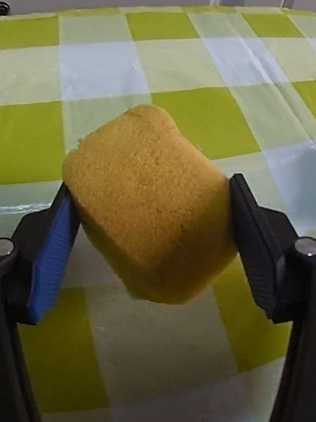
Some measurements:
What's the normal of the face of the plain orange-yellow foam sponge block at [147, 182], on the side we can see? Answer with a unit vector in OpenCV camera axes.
x=0.10, y=-0.25, z=-0.96
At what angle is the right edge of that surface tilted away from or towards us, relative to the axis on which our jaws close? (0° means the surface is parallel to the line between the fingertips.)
4° away.
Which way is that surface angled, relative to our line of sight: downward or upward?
Up.
